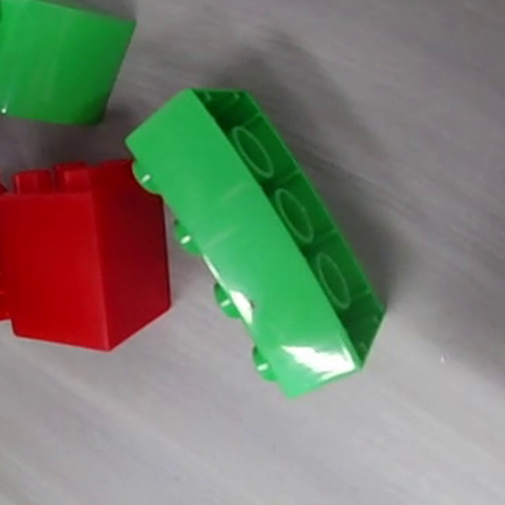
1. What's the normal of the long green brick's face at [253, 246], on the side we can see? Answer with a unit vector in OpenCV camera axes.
x=-0.34, y=0.24, z=-0.91
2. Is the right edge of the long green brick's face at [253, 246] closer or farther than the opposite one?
Closer.
